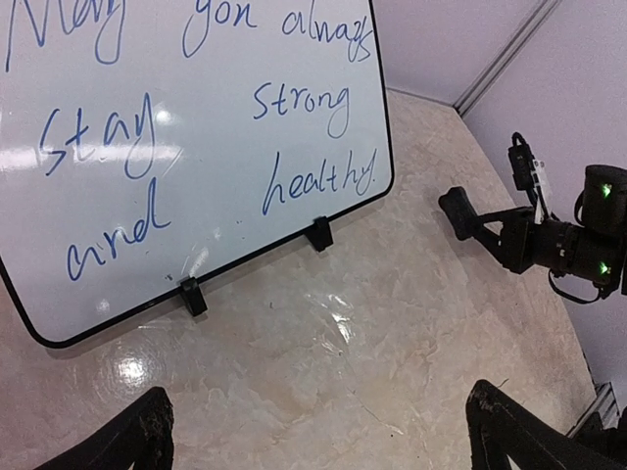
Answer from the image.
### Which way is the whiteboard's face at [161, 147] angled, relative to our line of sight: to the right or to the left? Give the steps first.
Normal (right, down, forward): (0.66, 0.19, -0.73)
Result: right

